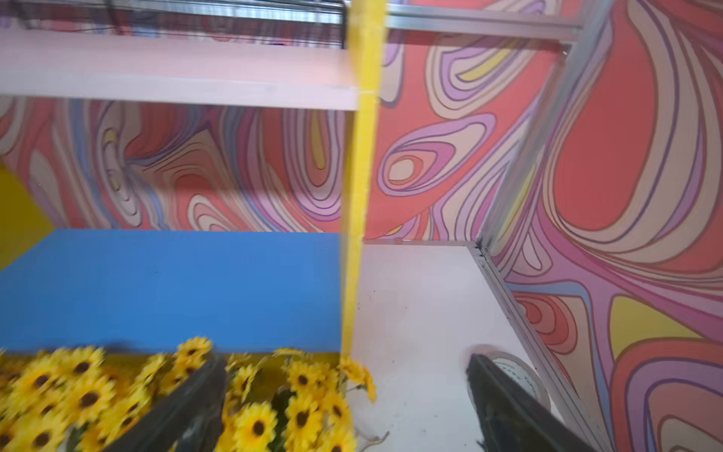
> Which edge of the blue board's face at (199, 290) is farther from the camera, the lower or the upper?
Upper
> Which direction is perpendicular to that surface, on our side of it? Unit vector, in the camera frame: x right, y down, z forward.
x=0.11, y=-0.80, z=-0.59
